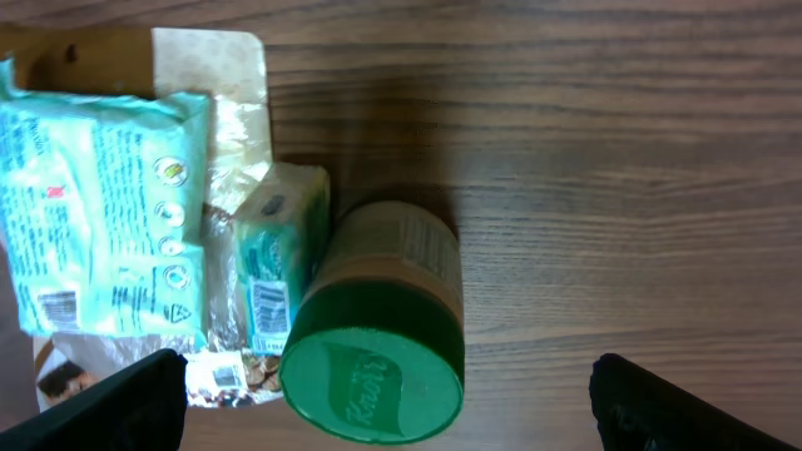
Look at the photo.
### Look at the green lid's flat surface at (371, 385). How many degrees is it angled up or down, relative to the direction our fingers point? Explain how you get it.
Normal (right, down, forward): x=-0.09, y=0.52, z=-0.85
Fingers: x=0.00, y=-0.42, z=0.91
Result: Down by 6 degrees.

